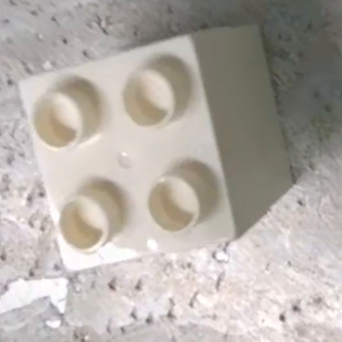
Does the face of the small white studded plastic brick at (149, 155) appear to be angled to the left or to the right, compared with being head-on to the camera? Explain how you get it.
Normal (right, down, forward): (-0.24, 0.11, -0.96)
Result: left
